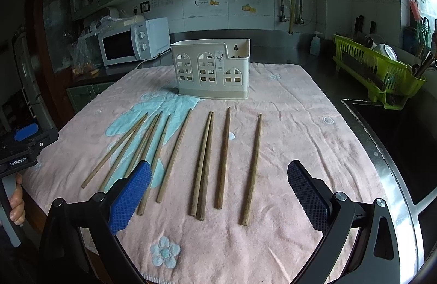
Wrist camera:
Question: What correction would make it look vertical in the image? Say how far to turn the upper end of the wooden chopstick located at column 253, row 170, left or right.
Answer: Turn it 9 degrees left.

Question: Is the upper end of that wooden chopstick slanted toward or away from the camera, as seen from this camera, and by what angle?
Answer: 43 degrees away from the camera.

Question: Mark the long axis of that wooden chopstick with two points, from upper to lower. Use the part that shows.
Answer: column 260, row 113 and column 243, row 225

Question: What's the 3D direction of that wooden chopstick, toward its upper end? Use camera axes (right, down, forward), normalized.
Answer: x=0.26, y=-0.67, z=0.69

